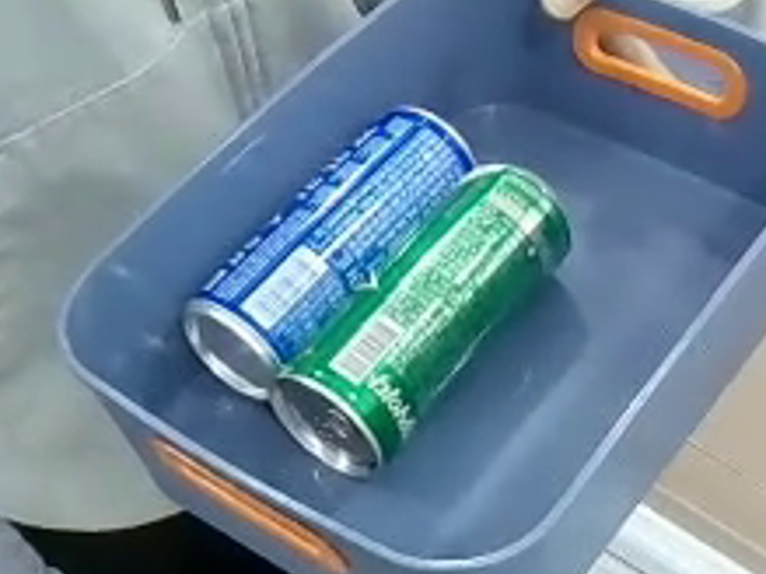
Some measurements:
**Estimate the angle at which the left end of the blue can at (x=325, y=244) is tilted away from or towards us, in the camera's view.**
28° towards us

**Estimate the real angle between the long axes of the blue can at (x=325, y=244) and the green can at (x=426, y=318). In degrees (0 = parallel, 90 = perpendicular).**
2°

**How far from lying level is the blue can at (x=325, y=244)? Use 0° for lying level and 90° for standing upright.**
0°

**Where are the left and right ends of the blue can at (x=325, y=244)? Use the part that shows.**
(x=205, y=364) and (x=449, y=127)

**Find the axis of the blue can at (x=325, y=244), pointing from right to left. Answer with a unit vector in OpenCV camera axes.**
x=-0.61, y=0.64, z=-0.47

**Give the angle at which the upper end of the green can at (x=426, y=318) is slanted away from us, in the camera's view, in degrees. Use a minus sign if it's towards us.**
31

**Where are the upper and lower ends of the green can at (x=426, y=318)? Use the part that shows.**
(x=548, y=187) and (x=308, y=451)

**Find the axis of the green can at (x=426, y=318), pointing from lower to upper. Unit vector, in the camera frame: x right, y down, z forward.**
x=0.59, y=-0.64, z=0.50

